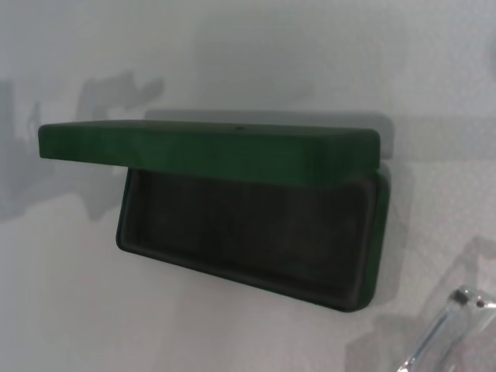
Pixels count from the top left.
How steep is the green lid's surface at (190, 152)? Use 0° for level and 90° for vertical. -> 6°
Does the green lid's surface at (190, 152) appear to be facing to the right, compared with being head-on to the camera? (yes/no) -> No
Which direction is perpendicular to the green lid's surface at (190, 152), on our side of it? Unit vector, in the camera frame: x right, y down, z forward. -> [-0.55, -0.03, -0.84]
